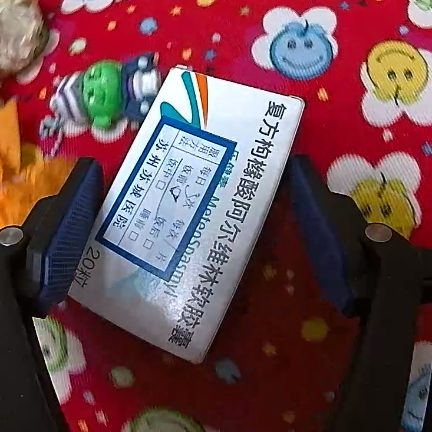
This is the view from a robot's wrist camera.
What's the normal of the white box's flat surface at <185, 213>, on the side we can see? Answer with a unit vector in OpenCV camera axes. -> [-0.15, -0.13, -0.98]
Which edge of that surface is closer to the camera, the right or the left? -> The right edge
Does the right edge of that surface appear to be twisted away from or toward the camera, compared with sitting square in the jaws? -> Toward the camera
